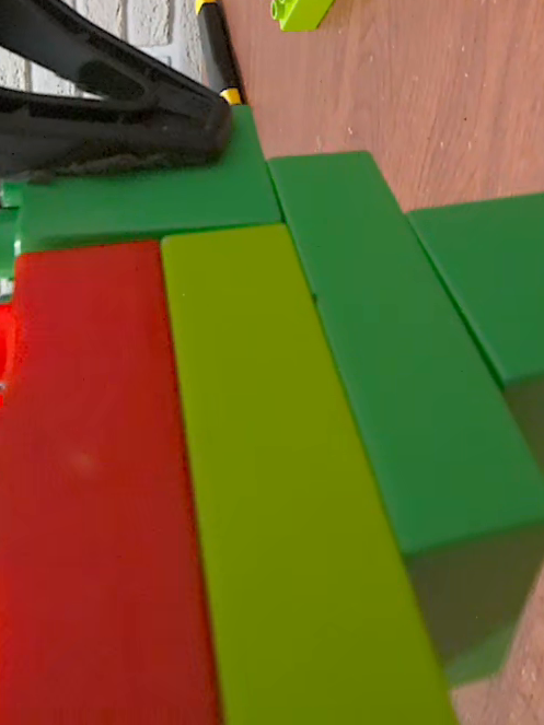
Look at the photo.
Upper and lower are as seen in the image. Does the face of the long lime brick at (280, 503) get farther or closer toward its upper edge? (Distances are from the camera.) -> farther
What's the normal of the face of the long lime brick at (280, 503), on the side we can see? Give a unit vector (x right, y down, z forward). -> (0.04, -0.67, -0.74)
